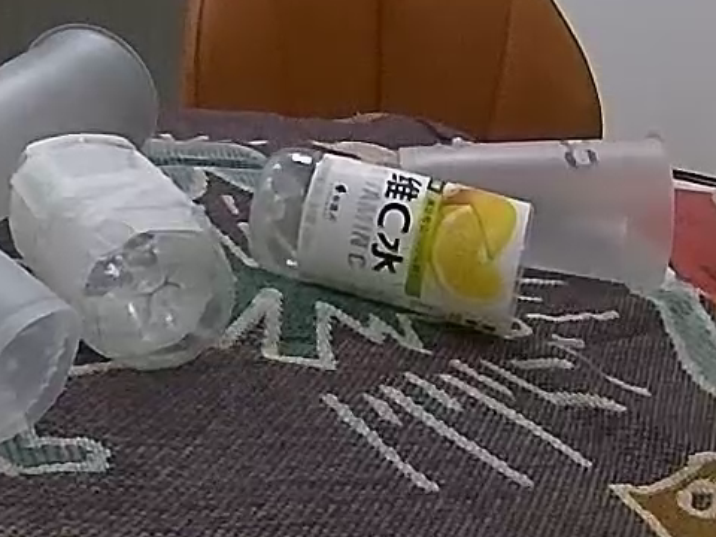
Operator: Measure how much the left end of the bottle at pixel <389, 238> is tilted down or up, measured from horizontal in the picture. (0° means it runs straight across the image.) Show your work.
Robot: Ends: left <253, 199>; right <524, 280>
Result: Up by 17°
